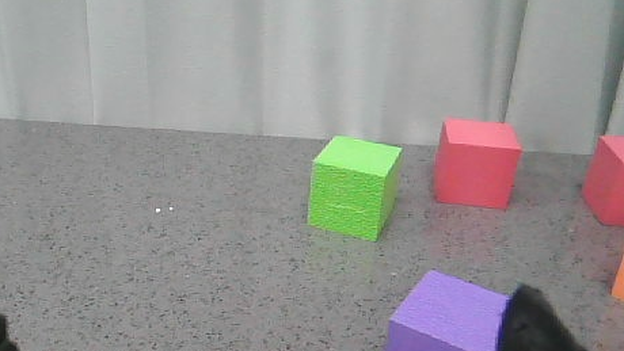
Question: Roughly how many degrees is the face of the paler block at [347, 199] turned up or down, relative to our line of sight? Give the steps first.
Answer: Normal (right, down, forward): [-0.35, 0.40, -0.84]
Result: down by 27 deg

